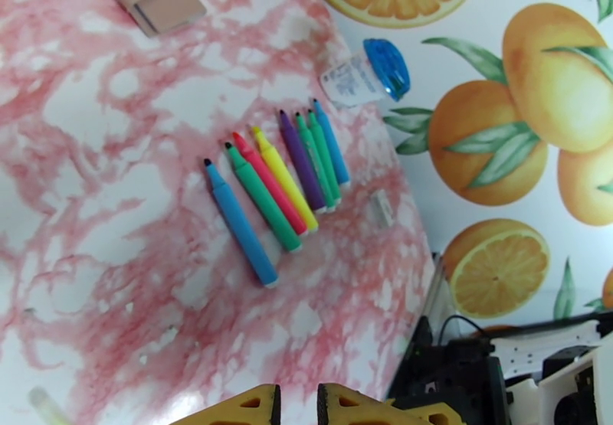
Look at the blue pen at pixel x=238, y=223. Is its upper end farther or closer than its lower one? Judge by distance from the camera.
closer
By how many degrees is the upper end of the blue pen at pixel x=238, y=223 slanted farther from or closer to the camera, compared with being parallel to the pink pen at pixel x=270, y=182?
7° farther from the camera
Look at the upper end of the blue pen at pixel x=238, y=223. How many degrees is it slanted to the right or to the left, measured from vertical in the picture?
28° to the left
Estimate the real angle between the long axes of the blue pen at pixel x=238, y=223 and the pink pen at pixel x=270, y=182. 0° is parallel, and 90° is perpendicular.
12°
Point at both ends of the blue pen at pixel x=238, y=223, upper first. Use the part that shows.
x=205, y=159 and x=273, y=286
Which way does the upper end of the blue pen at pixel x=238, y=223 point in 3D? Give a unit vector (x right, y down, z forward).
(-0.42, -0.88, -0.21)
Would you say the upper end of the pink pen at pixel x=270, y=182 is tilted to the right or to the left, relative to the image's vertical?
to the left
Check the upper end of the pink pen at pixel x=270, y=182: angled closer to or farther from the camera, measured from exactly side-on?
closer to the camera
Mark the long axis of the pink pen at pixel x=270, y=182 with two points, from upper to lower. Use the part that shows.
x=234, y=131 and x=305, y=233
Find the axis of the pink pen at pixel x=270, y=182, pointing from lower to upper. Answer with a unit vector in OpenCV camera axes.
(-0.52, -0.78, -0.36)
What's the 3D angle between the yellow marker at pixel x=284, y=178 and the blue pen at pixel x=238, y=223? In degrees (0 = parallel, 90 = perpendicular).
5°
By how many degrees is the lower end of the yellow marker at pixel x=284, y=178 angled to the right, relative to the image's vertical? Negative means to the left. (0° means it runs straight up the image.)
31
